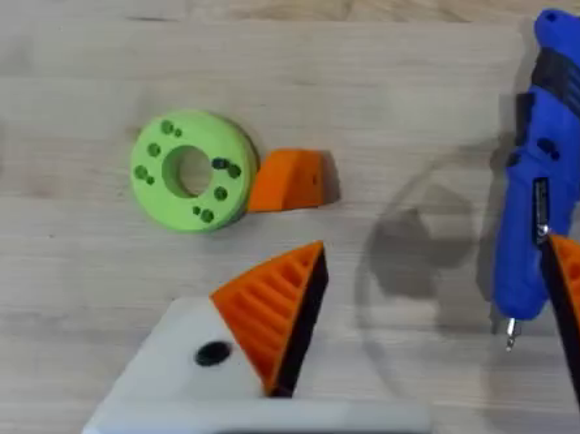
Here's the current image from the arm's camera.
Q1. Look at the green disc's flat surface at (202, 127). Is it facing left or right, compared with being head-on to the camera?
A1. left

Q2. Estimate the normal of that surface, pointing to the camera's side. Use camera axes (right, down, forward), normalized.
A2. x=-0.33, y=0.07, z=-0.94

